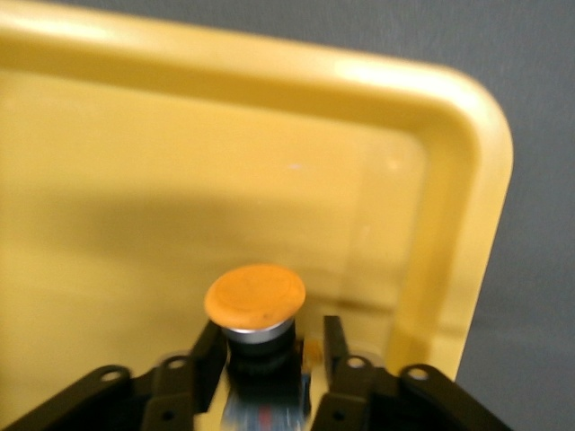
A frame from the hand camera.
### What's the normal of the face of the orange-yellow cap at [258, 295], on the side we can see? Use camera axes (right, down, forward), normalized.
[-0.04, -0.87, -0.50]

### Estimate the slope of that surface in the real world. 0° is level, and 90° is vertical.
71 deg

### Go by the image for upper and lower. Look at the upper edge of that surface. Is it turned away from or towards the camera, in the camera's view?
Away

